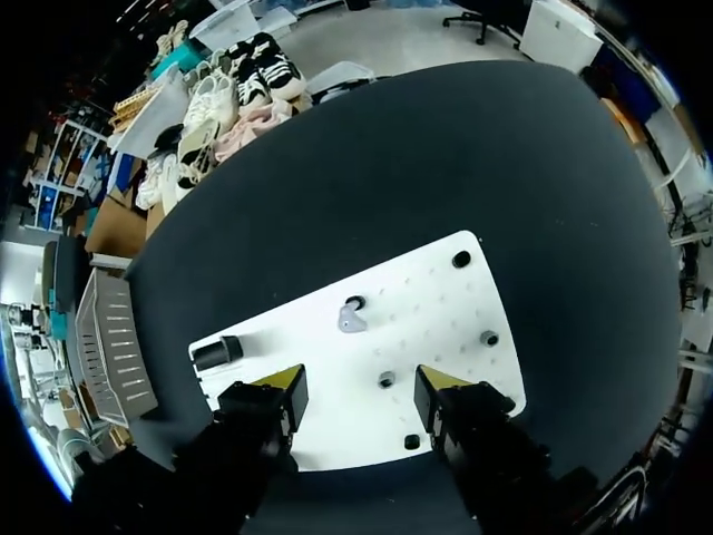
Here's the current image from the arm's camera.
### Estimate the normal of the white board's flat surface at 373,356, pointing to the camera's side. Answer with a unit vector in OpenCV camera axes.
x=-0.20, y=-0.11, z=-0.97

